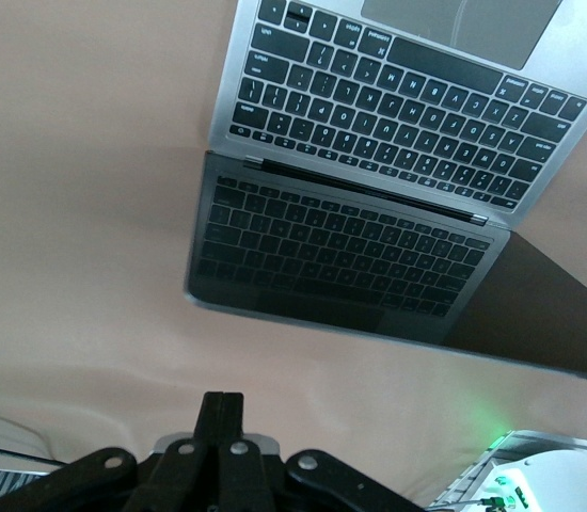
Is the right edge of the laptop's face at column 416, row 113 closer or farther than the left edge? Farther.
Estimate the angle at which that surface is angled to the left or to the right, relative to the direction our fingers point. 2° to the right.
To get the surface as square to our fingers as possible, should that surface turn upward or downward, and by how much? Turn it 29° upward.
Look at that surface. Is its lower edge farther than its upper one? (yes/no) Yes.
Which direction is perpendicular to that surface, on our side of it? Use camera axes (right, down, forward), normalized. x=0.13, y=0.55, z=-0.83
